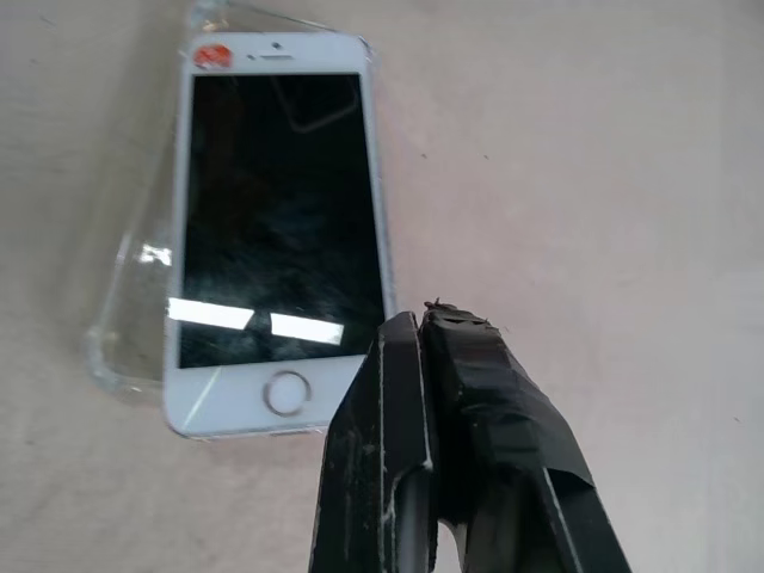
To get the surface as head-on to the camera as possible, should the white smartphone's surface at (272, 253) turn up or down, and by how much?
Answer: turn it 21 degrees down
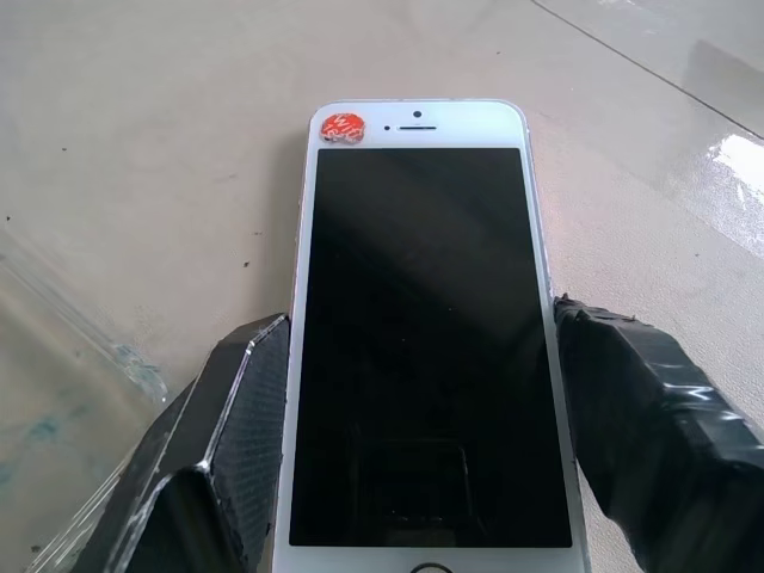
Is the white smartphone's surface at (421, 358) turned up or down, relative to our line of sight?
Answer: up
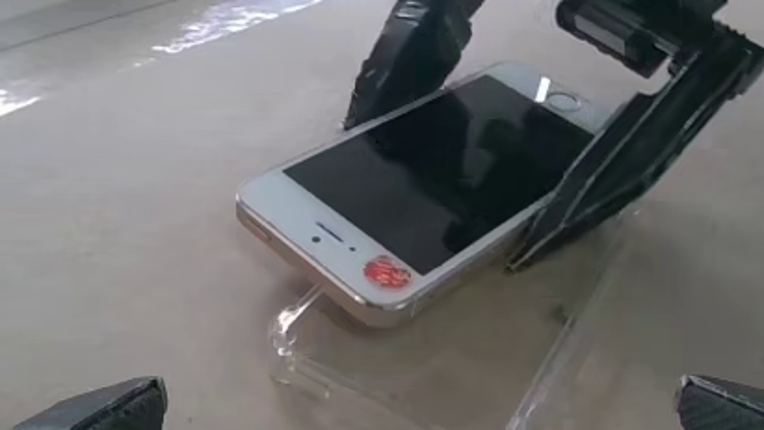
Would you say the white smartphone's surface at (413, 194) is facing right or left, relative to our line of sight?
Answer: right
